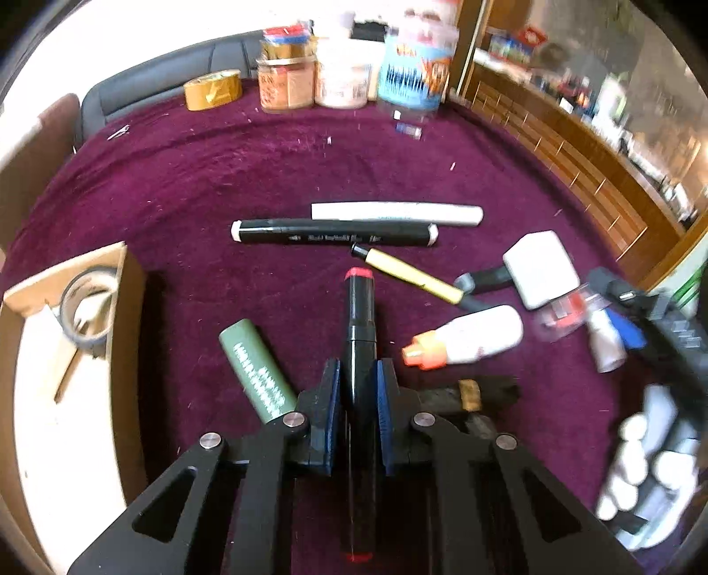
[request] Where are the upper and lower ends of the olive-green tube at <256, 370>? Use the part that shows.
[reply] <234, 323> and <281, 417>
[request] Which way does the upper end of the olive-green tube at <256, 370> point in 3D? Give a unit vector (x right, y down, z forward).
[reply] x=-0.54, y=-0.74, z=0.40
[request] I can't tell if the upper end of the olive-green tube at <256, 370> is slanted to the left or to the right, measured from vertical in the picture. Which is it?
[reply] to the left
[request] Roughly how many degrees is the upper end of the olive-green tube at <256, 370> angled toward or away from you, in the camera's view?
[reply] away from me by 20 degrees
